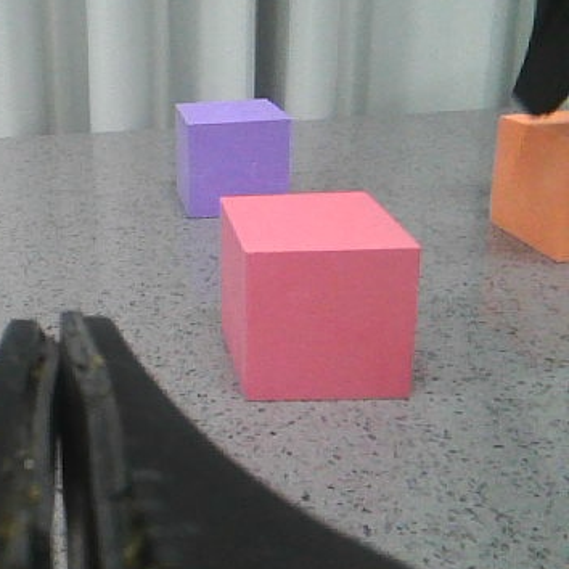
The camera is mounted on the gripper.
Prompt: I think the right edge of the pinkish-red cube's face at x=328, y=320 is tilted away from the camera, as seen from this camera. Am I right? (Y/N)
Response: Y

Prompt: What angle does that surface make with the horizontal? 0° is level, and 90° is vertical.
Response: 90°.

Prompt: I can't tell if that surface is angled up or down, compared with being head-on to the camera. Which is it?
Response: Down.

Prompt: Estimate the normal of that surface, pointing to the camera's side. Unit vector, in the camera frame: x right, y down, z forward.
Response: [0.19, 0.43, -0.89]

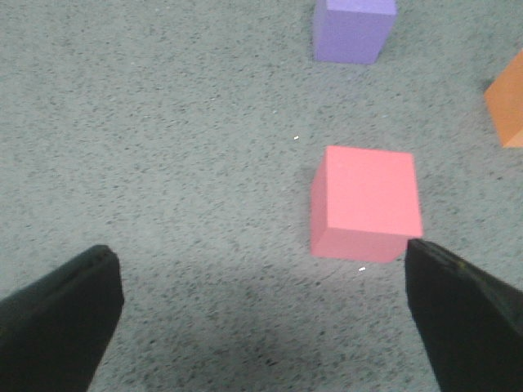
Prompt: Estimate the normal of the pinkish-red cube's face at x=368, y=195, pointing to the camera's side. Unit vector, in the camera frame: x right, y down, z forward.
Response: [0.06, -0.42, -0.90]

